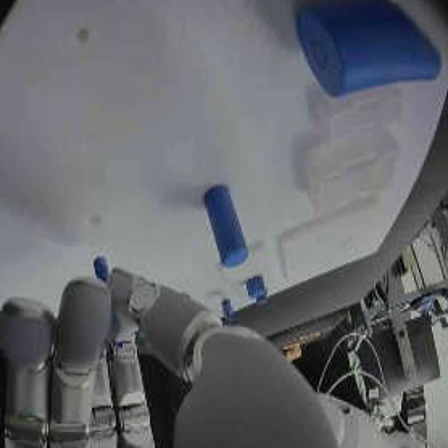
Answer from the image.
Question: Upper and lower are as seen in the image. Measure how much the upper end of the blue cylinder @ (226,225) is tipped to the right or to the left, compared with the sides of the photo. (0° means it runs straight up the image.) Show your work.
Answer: Ends: upper (213,186); lower (237,264)
Result: 17° left

